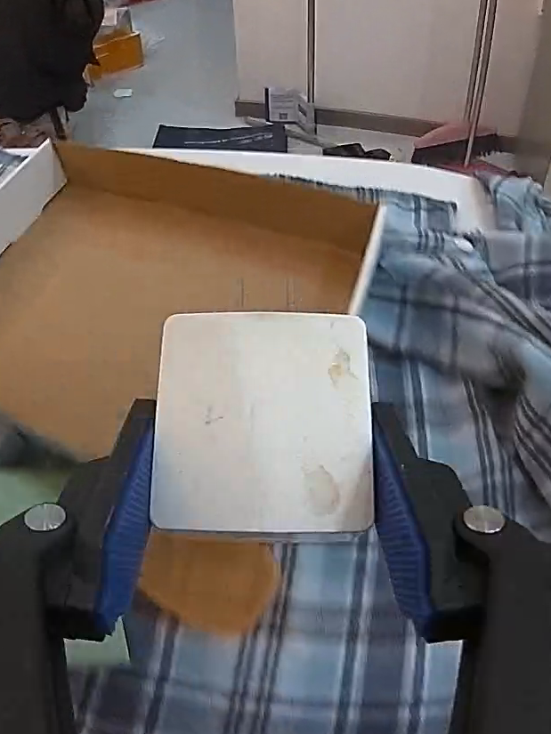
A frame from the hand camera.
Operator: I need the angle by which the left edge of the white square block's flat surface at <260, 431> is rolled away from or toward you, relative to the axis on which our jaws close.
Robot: 3 deg away
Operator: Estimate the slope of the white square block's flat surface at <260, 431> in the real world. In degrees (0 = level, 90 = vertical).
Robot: 15 deg
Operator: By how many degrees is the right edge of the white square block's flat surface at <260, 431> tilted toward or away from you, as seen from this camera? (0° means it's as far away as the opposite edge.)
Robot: 2 deg toward
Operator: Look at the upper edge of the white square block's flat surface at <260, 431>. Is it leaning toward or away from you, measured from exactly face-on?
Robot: away
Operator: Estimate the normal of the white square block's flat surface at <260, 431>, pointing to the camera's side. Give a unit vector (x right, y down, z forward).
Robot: [-0.02, -0.33, -0.94]
